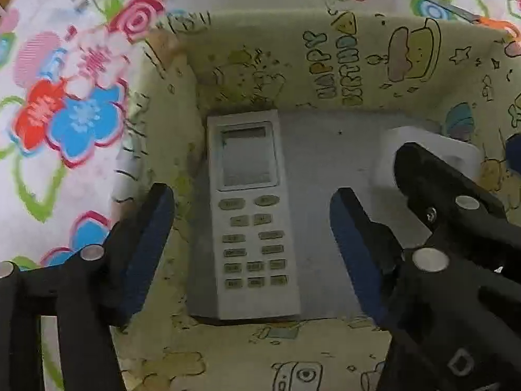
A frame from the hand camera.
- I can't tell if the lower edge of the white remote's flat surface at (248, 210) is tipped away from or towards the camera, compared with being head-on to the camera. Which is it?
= Towards the camera.
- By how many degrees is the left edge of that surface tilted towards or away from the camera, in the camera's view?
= Away from the camera by 5°.
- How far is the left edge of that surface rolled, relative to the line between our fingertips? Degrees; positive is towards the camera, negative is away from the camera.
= -6
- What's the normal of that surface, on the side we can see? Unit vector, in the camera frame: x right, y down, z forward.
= x=-0.05, y=-0.20, z=-0.98
